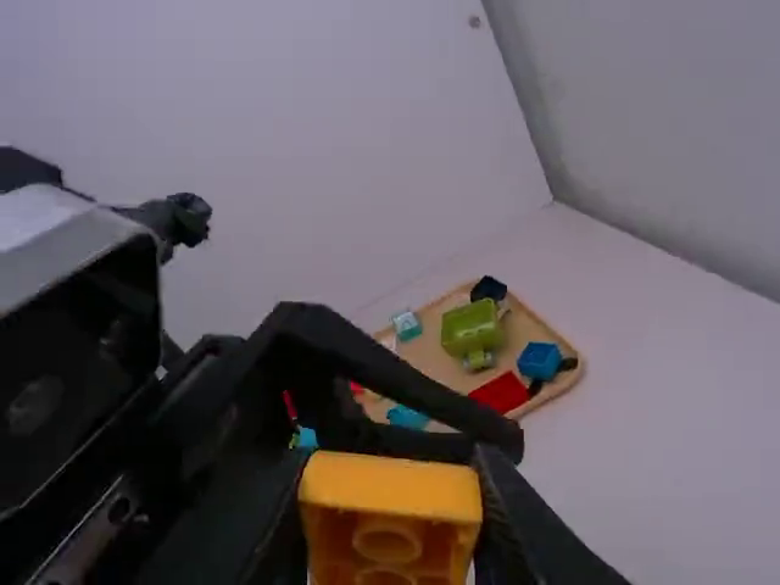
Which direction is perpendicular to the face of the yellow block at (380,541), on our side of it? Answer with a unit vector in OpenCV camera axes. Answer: [-0.06, 0.51, -0.86]
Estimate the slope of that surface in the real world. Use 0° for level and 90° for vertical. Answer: 89°
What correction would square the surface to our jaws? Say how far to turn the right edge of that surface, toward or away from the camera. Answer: turn it away from the camera by 3°
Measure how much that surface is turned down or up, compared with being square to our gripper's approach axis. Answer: down by 5°
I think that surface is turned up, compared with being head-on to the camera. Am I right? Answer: no
